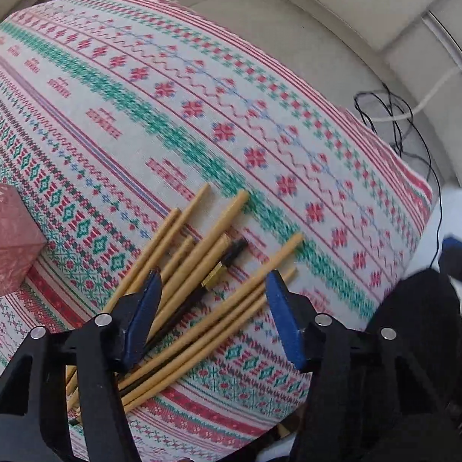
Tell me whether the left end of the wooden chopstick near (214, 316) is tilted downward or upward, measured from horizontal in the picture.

Down

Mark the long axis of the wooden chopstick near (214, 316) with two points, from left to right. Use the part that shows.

(118, 387) and (301, 234)

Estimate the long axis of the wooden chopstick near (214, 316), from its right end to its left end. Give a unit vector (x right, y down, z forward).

x=-0.73, y=0.68, z=-0.08

